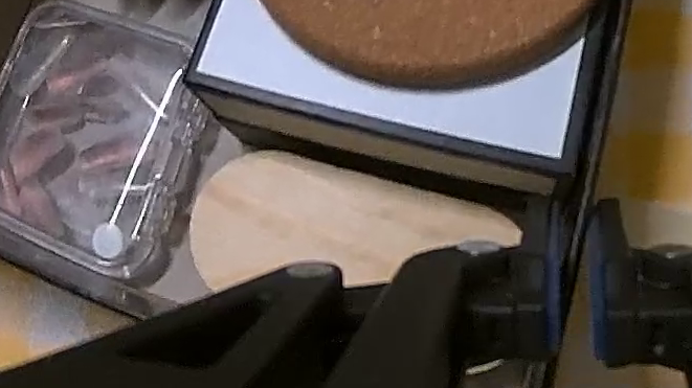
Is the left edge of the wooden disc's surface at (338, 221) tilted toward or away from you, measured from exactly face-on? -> Away
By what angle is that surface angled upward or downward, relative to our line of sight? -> Up by 6 degrees
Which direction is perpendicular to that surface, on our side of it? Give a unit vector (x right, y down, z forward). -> (-0.21, -0.14, -0.97)
